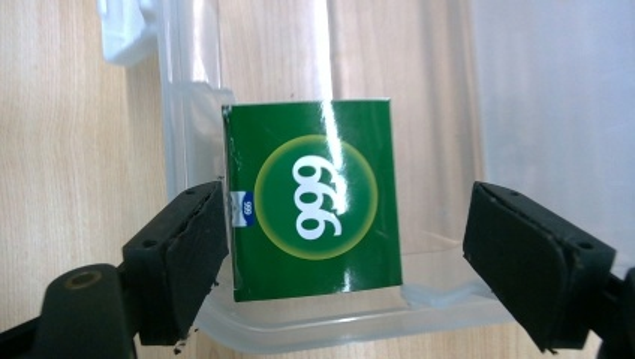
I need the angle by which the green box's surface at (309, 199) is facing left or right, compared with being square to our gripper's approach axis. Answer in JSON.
{"direction": "right", "degrees": 6}
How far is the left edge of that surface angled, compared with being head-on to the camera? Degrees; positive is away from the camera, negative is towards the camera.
-4
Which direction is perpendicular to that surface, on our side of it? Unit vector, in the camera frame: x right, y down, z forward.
x=0.10, y=-0.03, z=-0.99
